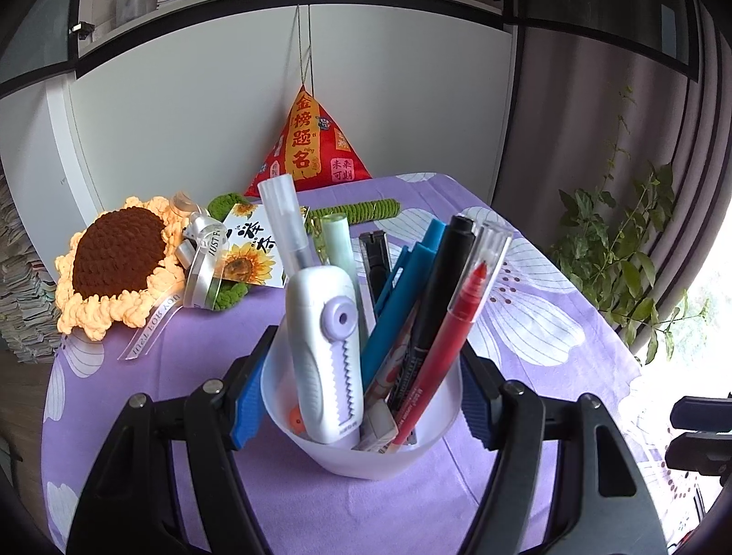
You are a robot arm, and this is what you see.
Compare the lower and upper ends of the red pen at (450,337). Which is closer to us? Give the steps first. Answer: Ends: upper (497,224); lower (391,443)
Axis, lower to upper (right, down, forward): x=0.28, y=-0.90, z=-0.34
Result: Upper
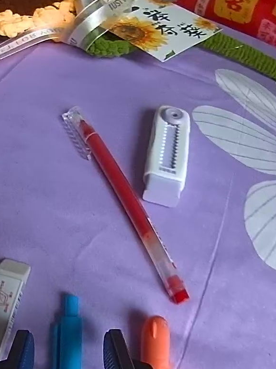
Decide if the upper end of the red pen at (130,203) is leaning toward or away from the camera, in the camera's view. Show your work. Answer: Ends: upper (68,110); lower (184,301)
Axis, lower to upper (right, down, forward): x=-0.48, y=-0.75, z=0.45
Result: Away
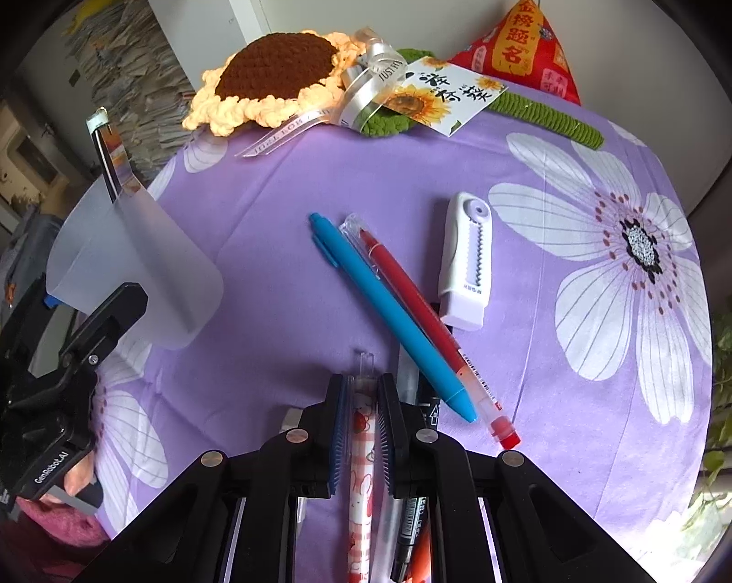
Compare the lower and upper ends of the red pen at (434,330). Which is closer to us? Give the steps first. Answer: Ends: upper (346,217); lower (515,446)
Axis, lower to upper (right, down, forward): x=-0.48, y=-0.70, z=0.52
Result: Lower
